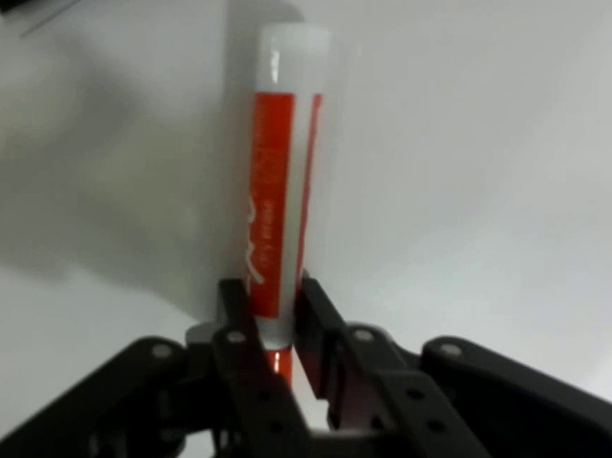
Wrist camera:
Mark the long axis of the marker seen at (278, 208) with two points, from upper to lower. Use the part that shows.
(291, 24) and (267, 379)

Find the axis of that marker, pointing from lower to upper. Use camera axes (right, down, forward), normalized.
(0.07, -0.97, -0.25)

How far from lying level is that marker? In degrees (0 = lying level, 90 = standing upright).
1°

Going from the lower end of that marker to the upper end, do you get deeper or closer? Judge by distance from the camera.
closer

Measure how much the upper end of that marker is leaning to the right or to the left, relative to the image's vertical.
to the right by 4°

